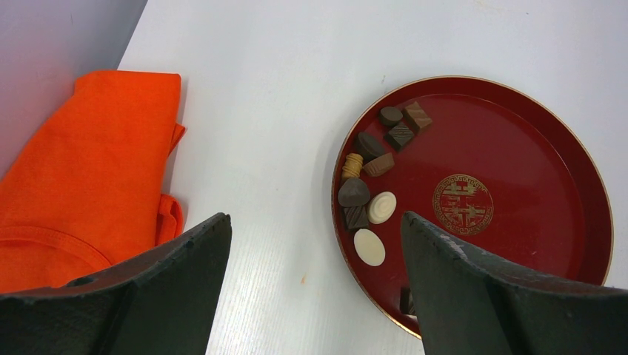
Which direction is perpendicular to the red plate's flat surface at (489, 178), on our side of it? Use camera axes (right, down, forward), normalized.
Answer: [0.03, -0.27, -0.96]
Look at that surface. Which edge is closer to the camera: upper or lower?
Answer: The lower edge
